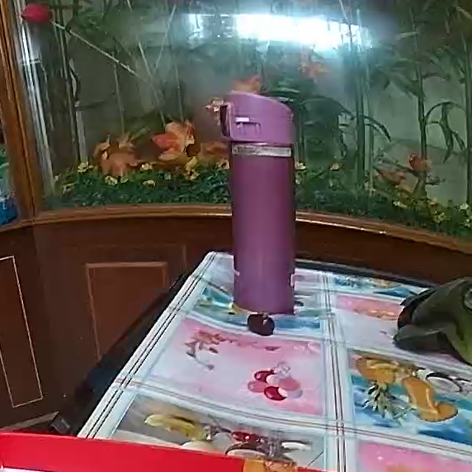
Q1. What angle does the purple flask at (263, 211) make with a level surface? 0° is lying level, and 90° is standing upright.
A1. 86°

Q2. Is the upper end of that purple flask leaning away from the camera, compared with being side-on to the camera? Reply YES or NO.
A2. NO

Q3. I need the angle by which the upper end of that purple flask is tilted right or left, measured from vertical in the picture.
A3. 2° left

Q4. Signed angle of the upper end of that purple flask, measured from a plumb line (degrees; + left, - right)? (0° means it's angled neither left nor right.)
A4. 4

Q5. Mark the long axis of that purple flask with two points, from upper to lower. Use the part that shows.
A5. (256, 92) and (263, 332)

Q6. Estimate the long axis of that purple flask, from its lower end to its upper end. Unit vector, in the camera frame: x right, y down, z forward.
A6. (0.00, -0.98, -0.20)

